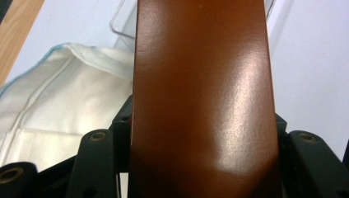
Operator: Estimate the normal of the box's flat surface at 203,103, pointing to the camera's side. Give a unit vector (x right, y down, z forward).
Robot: x=-0.02, y=-0.17, z=-0.99
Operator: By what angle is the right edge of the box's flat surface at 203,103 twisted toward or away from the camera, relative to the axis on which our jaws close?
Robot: Toward the camera by 1 degree.
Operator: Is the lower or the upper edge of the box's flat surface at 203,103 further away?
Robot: The upper edge.
